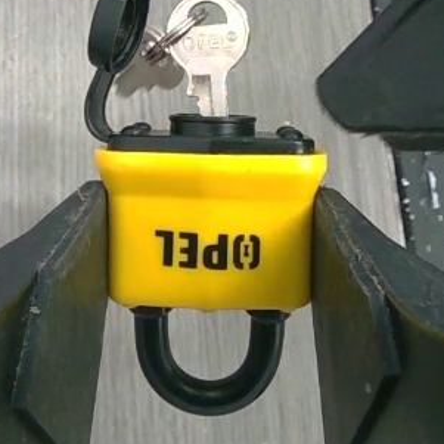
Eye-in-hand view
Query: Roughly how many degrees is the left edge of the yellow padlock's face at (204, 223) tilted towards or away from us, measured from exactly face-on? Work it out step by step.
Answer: Normal (right, down, forward): (-0.03, 0.29, -0.96)
Result: away from us by 4 degrees
